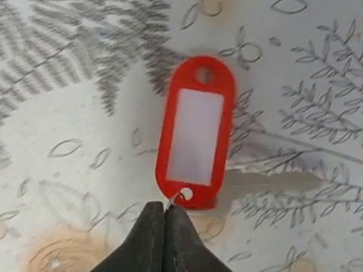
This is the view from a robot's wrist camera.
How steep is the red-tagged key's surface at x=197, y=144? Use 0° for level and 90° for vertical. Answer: 23°
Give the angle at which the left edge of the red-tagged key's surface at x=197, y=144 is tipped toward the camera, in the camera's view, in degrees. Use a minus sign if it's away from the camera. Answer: 10
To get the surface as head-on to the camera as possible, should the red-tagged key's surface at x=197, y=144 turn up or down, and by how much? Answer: 0°
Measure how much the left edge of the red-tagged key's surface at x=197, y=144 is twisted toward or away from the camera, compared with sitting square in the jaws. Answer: toward by 8°
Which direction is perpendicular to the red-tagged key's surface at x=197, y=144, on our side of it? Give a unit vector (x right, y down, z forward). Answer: x=0.15, y=-0.01, z=-0.99
